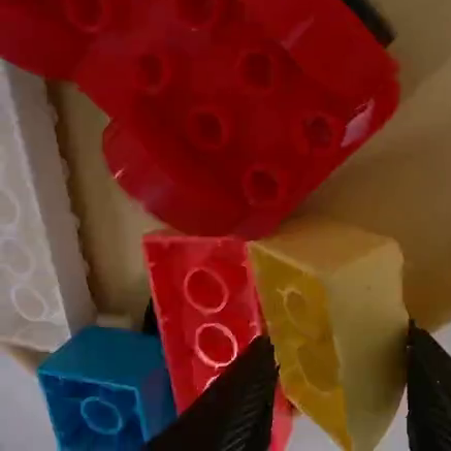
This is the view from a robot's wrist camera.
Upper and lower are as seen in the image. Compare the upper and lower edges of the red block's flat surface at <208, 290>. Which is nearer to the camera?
upper
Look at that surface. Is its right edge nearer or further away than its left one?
nearer
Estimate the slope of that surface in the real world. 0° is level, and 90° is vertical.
9°
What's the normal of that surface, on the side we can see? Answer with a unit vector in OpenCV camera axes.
(-0.54, 0.31, -0.78)
